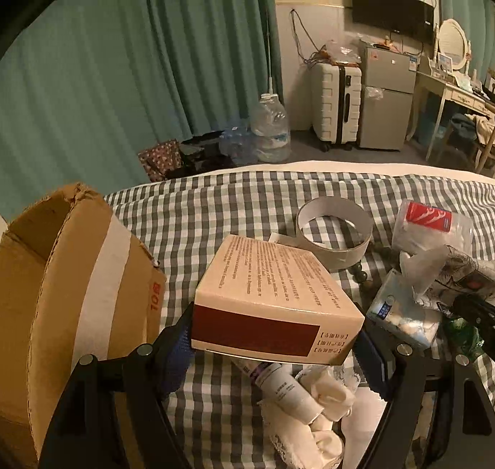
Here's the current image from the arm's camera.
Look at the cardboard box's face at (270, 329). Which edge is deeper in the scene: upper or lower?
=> lower
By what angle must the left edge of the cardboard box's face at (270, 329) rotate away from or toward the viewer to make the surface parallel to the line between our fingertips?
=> turn it 3° away from the viewer
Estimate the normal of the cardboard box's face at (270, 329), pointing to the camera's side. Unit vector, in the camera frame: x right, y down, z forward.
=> x=-0.06, y=0.19, z=-0.98
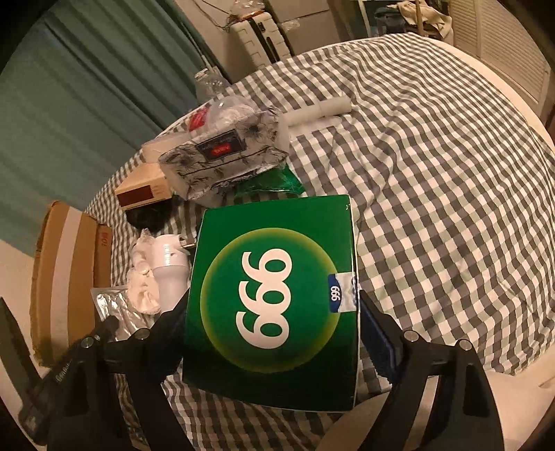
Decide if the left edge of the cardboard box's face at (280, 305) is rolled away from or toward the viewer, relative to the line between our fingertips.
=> away
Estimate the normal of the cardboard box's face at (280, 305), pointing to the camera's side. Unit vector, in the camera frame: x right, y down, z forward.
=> x=-0.19, y=-0.45, z=-0.87
